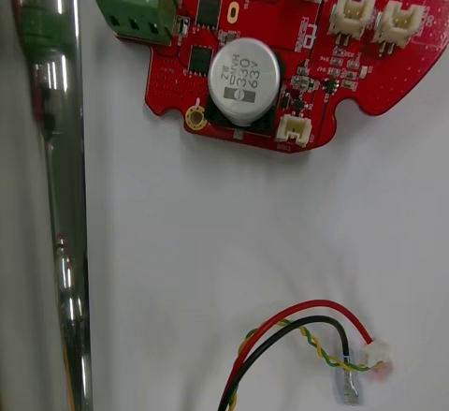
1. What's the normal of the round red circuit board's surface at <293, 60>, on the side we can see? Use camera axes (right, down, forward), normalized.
x=-0.12, y=0.08, z=-0.99
